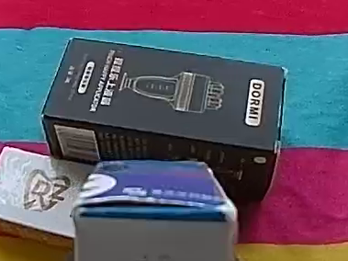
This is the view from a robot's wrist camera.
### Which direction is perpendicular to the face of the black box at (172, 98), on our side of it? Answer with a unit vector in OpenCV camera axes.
[0.00, -0.53, -0.85]

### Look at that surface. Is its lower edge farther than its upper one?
No.

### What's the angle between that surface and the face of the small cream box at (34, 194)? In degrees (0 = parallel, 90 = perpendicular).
3 degrees.

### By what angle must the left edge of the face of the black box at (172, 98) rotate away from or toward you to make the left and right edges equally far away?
Turn it toward me by 1 degree.

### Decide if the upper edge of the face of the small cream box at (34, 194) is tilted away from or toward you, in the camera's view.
Away.

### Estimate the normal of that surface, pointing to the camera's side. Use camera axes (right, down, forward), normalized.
[-0.03, -0.57, -0.82]

